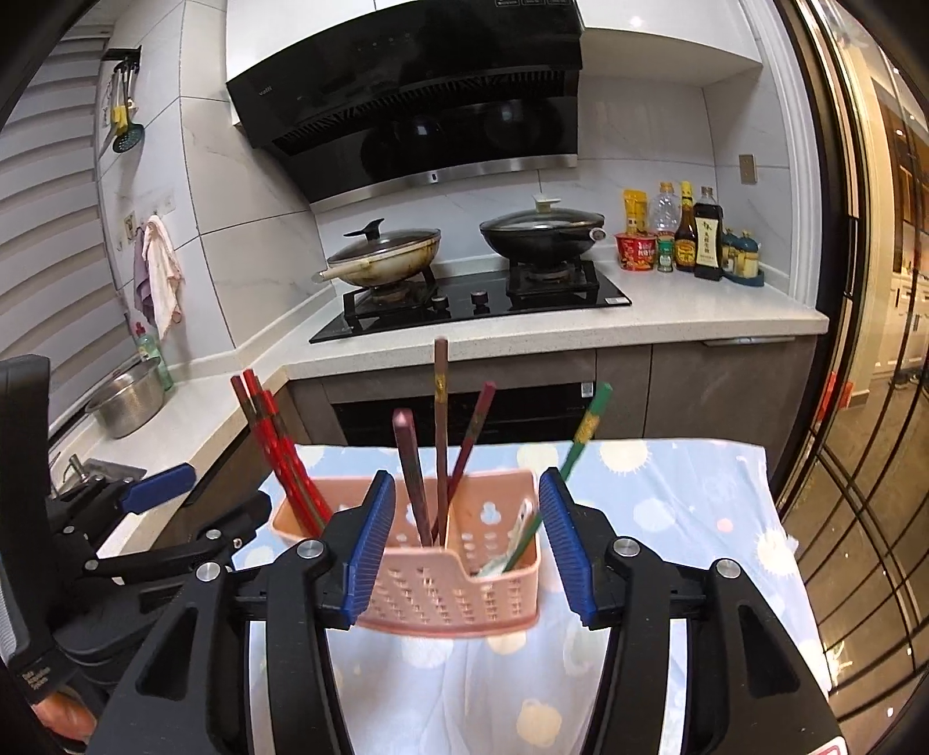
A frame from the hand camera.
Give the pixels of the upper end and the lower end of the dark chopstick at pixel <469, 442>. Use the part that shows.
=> <491, 381> and <446, 503>
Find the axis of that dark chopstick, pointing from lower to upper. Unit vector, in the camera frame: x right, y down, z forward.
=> x=0.32, y=-0.93, z=-0.20
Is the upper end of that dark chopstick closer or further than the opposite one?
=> closer
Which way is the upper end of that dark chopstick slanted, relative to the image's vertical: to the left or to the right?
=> right
